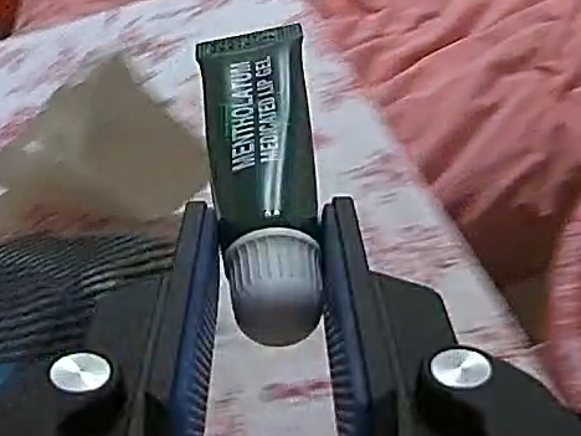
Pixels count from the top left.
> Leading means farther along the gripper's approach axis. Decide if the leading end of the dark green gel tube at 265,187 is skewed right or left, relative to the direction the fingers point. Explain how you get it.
Ends: upper 246,29; lower 286,345
Axis, lower to upper (right, down, forward): x=-0.13, y=-0.89, z=0.43
Fingers: x=-0.02, y=-0.47, z=0.88
Result: Left
